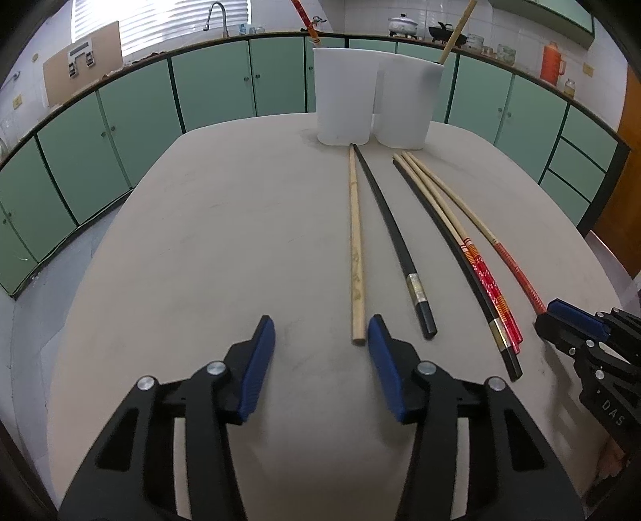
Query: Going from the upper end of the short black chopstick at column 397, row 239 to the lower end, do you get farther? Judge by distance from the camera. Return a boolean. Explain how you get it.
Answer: Ends: lower column 431, row 338; upper column 353, row 143
Axis, upper to lower (right, down, forward): x=0.07, y=0.75, z=-0.66
Result: False
